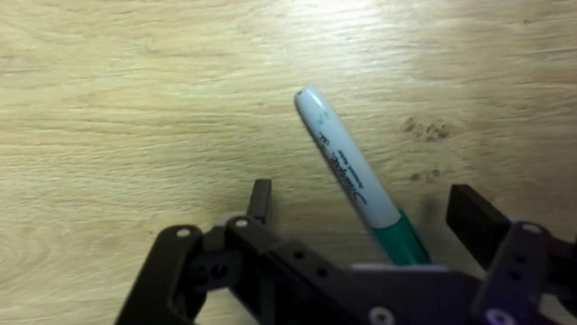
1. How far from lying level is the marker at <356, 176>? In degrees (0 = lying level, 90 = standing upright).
2 degrees.
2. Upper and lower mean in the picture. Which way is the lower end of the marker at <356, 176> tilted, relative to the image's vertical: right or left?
Right.
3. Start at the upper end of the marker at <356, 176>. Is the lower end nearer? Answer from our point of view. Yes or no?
No.
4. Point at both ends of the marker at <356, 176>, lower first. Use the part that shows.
<416, 270> and <301, 89>
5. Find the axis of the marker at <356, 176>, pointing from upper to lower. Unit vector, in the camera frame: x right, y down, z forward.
[0.55, 0.82, 0.15]
